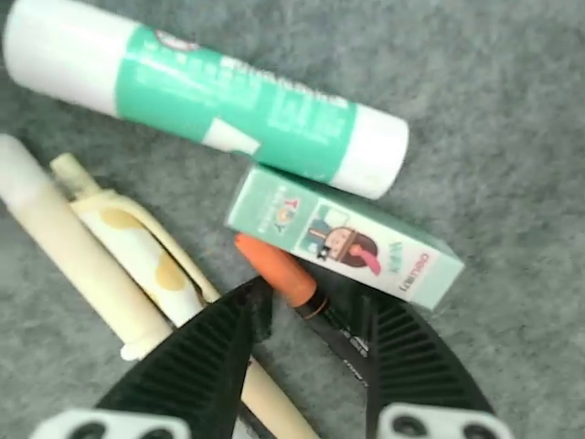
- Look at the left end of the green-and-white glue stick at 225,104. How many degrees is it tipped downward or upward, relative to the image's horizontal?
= Upward by 19 degrees.
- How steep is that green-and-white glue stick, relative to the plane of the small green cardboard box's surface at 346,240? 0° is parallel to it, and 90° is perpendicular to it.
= 0 degrees.
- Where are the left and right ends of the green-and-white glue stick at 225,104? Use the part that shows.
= 5,28 and 400,166
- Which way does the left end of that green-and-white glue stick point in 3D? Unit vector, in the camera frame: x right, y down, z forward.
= [-0.94, -0.29, -0.17]
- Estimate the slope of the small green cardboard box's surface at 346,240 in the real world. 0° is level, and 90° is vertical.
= 2 degrees.
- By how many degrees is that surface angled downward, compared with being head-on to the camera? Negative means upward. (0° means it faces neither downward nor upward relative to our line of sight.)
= 27
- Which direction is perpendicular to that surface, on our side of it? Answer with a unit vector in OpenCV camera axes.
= [0.03, 0.41, -0.91]
